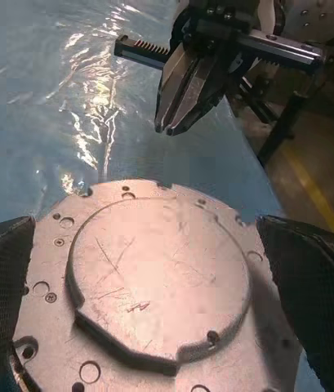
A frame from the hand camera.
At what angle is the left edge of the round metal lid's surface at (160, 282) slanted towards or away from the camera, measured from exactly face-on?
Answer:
Towards by 15 degrees.
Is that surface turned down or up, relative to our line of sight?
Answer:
Up.
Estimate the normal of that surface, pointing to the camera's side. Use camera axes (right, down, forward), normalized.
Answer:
(0.23, -0.72, -0.65)
